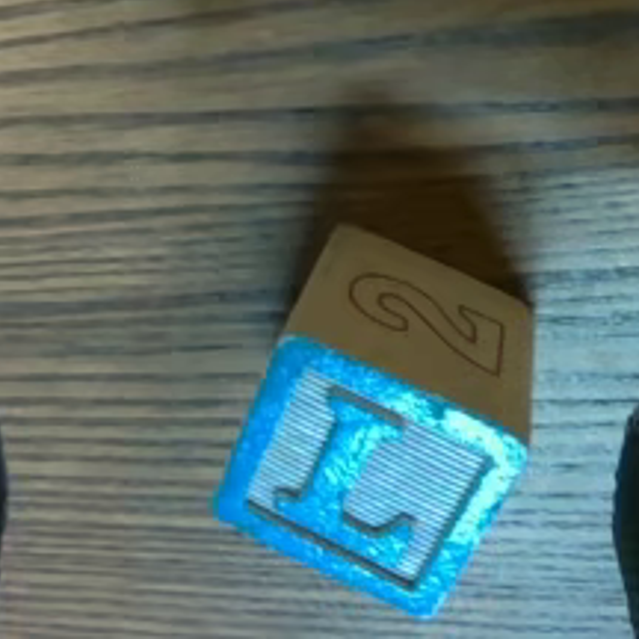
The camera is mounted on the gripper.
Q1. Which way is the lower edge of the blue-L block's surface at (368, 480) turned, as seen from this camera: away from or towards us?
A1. away

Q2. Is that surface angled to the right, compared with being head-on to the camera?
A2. no

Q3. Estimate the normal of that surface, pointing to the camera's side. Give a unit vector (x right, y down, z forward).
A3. (-0.21, 0.44, -0.87)

